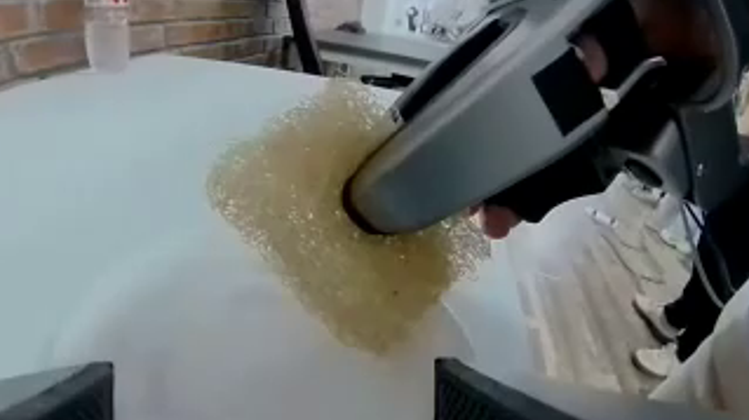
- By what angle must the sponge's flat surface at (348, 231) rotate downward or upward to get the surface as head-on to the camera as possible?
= turn it 3° down
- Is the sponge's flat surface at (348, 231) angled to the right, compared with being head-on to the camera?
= yes
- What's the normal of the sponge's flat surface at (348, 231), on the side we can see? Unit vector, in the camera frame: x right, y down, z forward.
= x=0.44, y=-0.11, z=-0.89
